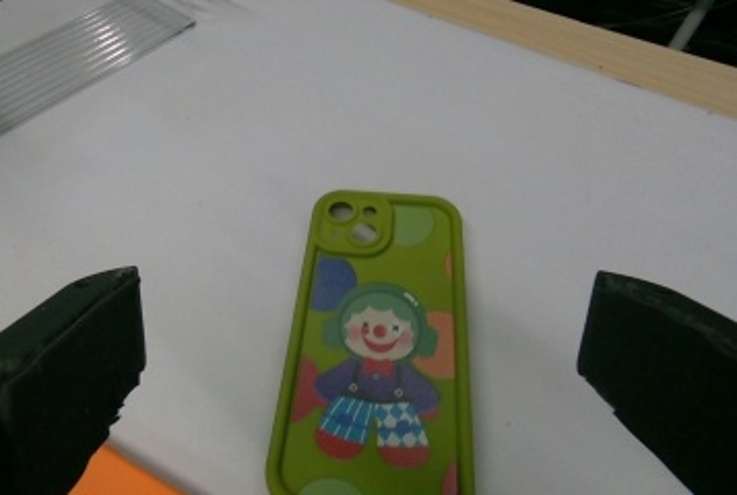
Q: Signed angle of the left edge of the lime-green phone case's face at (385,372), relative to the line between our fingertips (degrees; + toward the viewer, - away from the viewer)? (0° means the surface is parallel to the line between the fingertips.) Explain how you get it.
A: Normal (right, down, forward): (0.03, -0.57, -0.82)
Line between the fingertips: (0.99, 0.01, 0.12)
Result: -4
